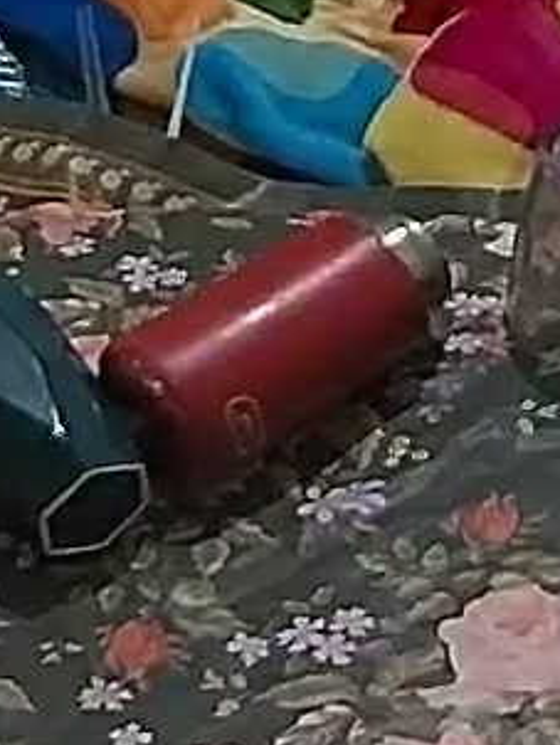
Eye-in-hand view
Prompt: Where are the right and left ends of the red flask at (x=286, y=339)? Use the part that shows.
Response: (x=435, y=230) and (x=135, y=442)

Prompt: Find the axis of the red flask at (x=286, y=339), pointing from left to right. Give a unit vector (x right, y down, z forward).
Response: x=0.71, y=-0.56, z=0.42

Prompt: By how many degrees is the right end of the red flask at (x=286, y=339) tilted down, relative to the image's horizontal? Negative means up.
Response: -35

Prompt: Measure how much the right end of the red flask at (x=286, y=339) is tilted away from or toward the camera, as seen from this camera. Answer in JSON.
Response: {"direction": "away", "degrees": 27}

